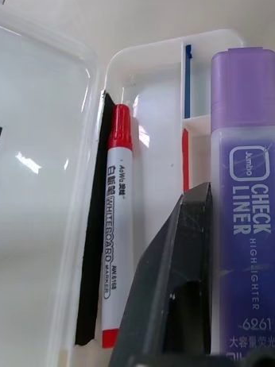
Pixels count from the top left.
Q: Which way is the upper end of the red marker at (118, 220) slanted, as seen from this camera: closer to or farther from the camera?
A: farther from the camera
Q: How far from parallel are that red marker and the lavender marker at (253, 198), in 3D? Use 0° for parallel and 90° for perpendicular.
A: 5 degrees
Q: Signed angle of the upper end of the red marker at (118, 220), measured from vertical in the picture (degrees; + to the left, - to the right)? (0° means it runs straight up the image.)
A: -2
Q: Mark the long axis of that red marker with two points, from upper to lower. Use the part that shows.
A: (121, 104) and (114, 346)
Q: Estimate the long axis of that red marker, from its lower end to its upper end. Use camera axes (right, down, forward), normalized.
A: x=0.00, y=-0.91, z=0.41
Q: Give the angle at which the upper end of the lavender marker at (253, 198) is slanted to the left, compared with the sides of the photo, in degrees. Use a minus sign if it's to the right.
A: 3
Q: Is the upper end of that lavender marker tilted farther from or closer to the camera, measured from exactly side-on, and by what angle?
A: farther from the camera by 24 degrees
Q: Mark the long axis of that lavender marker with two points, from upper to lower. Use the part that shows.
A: (244, 48) and (261, 359)
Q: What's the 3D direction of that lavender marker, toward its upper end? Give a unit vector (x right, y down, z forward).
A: x=0.09, y=-0.93, z=0.37
